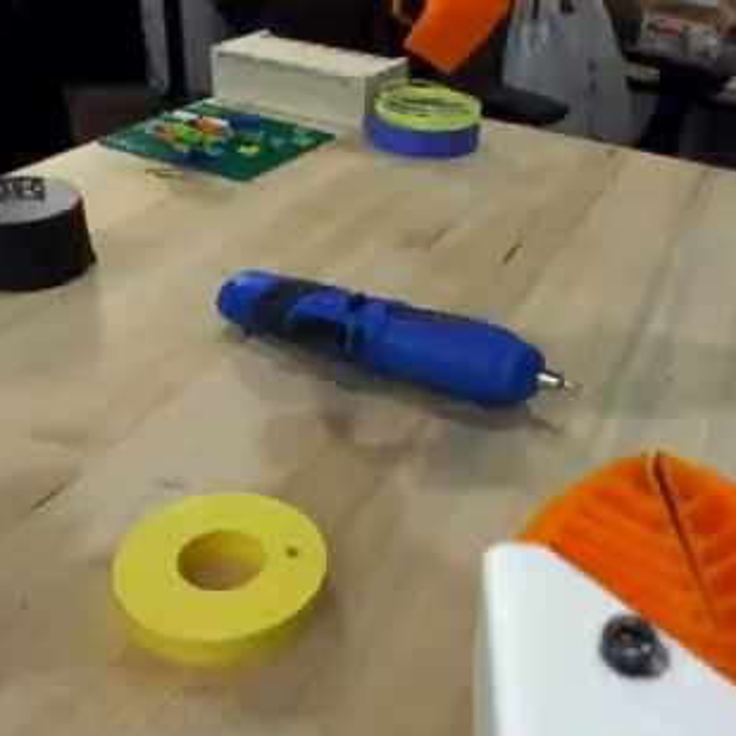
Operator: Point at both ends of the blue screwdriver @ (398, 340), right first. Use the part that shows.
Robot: (571, 389) and (219, 289)
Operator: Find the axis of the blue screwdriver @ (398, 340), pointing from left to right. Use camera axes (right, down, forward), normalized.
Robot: (0.88, 0.26, -0.40)
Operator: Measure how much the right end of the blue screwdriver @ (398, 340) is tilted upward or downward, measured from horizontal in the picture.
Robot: 16° down
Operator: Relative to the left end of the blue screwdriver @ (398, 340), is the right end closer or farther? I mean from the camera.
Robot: closer
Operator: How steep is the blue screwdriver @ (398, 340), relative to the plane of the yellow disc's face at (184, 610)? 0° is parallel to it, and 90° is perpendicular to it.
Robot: 2°
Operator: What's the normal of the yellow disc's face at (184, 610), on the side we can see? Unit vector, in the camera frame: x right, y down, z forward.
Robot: (0.05, -0.85, -0.53)
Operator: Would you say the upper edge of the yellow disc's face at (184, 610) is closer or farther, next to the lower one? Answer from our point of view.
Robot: farther
